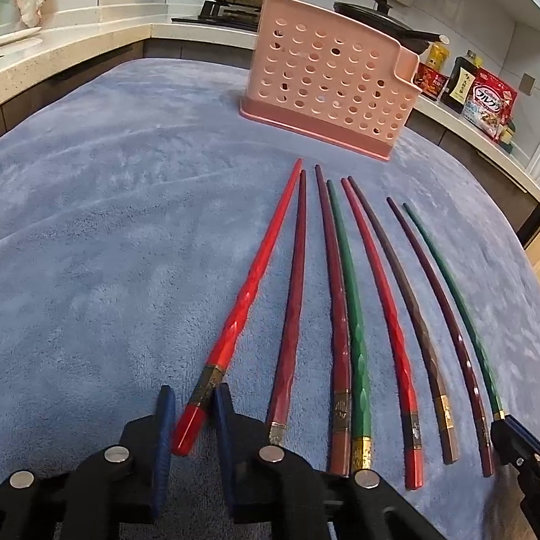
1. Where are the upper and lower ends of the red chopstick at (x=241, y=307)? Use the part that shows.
(x=300, y=158) and (x=174, y=454)
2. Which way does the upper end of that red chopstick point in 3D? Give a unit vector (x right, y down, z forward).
[0.25, -0.67, 0.70]
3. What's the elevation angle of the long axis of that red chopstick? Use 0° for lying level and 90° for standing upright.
0 degrees
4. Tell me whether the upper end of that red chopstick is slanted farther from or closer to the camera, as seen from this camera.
Farther
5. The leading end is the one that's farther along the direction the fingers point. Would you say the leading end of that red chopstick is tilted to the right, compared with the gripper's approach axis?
Yes
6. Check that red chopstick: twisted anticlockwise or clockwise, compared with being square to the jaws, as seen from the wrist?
Clockwise
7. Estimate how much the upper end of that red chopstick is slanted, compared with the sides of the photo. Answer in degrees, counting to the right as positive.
23
